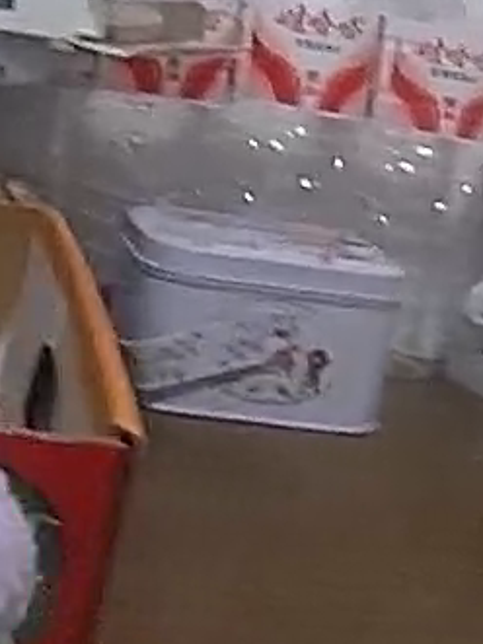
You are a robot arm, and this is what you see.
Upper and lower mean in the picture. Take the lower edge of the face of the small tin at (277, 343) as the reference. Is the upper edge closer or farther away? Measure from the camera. Closer.
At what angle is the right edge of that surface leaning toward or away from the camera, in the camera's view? Away by 19°.
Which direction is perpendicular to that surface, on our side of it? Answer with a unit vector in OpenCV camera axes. [0.29, 0.24, -0.93]
